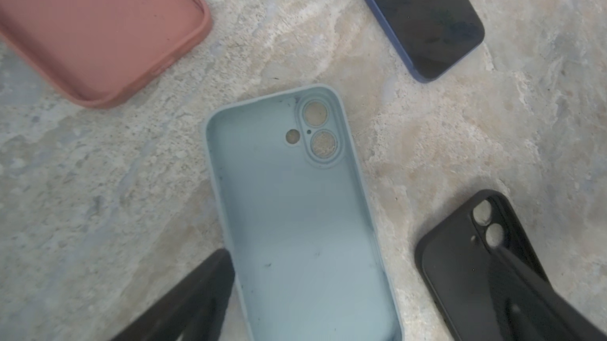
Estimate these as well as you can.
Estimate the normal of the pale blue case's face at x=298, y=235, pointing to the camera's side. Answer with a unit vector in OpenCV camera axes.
(0.09, 0.04, -0.99)

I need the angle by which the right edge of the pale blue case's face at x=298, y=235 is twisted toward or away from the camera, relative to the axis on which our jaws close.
17 degrees away

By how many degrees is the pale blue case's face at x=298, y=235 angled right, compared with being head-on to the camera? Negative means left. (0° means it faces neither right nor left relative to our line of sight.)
5

